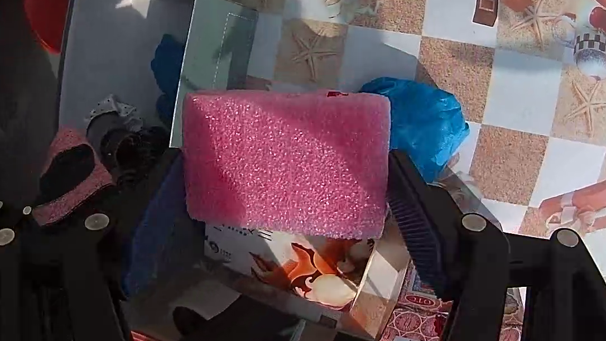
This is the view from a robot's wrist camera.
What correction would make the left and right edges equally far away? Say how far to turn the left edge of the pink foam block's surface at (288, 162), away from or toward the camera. turn it toward the camera by 11 degrees
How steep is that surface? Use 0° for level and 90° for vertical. 14 degrees
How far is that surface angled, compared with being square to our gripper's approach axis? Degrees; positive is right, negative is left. -11
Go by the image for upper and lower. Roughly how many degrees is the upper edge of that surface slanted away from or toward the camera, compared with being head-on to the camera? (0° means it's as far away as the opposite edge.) toward by 16 degrees
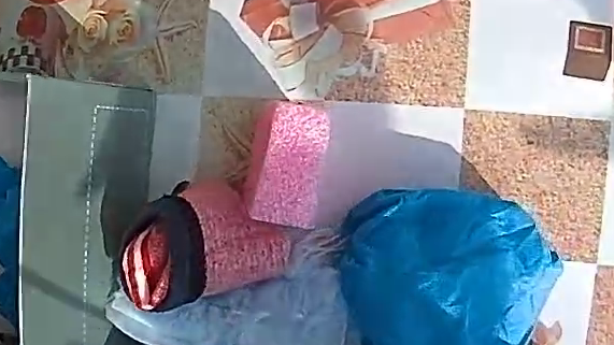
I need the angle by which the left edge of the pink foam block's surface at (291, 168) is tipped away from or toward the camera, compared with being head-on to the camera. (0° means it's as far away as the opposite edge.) toward by 3 degrees
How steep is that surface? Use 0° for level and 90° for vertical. 25 degrees
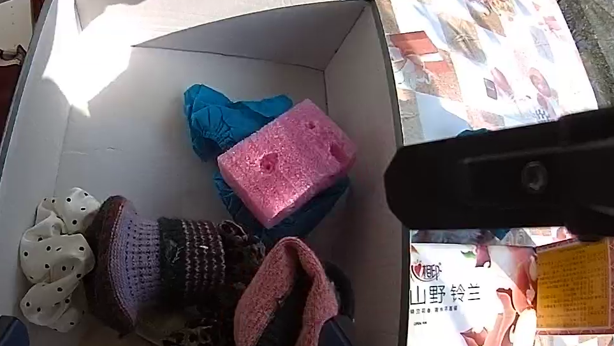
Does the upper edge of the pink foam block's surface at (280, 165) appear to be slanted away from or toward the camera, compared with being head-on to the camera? away
